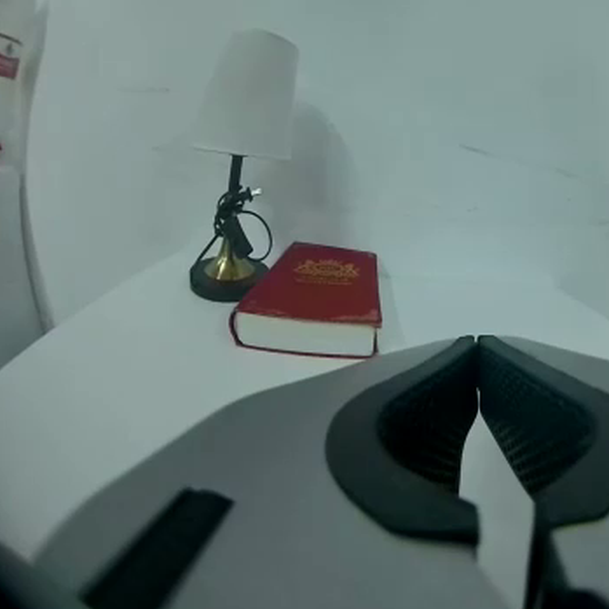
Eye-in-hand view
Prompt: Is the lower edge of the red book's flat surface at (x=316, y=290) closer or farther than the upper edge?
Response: closer

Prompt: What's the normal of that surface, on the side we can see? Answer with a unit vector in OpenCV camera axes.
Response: x=0.00, y=-0.87, z=-0.49

